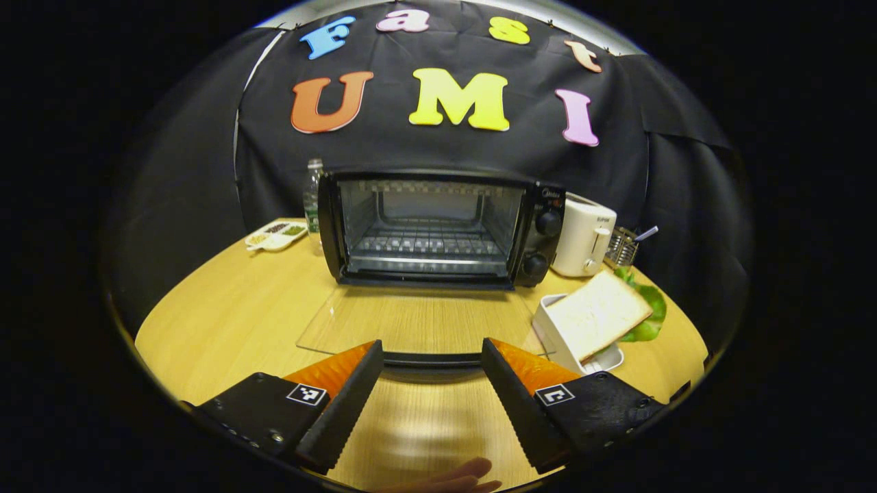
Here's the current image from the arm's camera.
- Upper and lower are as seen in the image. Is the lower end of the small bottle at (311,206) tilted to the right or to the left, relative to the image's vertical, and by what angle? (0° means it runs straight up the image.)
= To the right by 2 degrees.
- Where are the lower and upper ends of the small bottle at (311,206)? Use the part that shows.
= (315,254) and (313,158)
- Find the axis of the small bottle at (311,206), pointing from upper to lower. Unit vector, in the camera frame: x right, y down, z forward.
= x=-0.07, y=0.95, z=0.29
